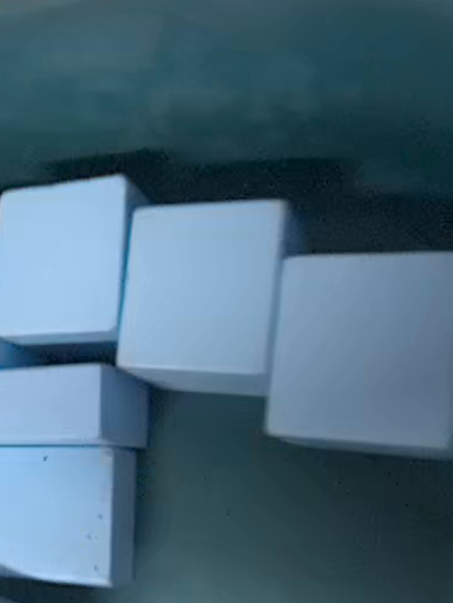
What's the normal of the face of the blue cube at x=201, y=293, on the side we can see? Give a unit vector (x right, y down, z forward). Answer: x=-0.25, y=-0.21, z=-0.94
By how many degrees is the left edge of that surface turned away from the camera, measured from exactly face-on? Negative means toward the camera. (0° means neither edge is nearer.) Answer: 17
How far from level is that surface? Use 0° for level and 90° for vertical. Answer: 2 deg.
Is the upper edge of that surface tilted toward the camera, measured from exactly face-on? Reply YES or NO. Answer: NO
